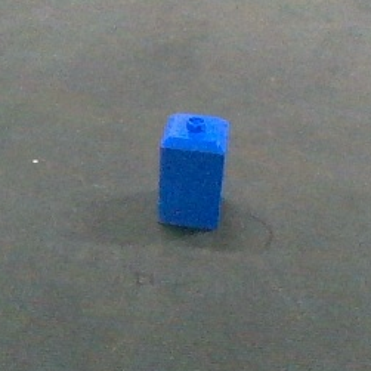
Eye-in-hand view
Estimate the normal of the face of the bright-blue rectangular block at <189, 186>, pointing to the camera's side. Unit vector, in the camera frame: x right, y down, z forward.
x=-0.13, y=0.59, z=-0.80
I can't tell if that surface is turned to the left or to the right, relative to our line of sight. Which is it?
to the left
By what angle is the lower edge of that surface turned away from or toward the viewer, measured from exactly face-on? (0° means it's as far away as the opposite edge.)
36° away from the viewer
